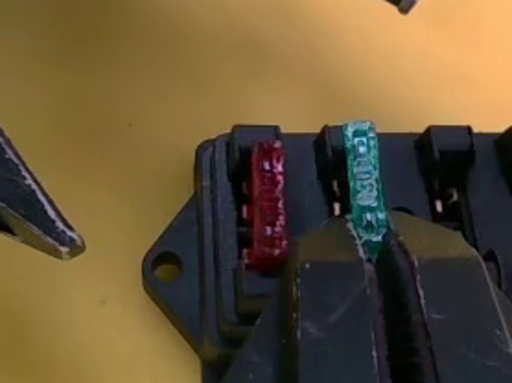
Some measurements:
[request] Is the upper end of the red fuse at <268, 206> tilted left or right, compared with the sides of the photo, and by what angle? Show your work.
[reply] Ends: upper <266, 140>; lower <270, 273>
Result: 2° left.
